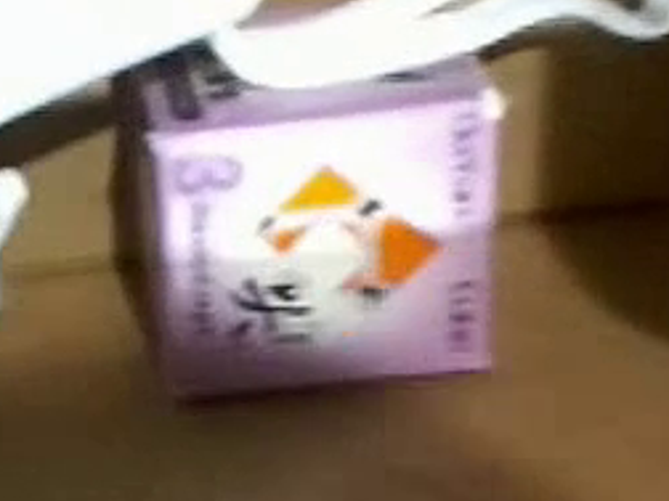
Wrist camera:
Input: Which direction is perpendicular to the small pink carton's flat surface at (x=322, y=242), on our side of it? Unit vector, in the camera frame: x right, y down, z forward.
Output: [0.15, 0.43, -0.89]
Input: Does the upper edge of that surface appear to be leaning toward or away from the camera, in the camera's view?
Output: Toward.
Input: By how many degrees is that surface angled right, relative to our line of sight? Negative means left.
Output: 9
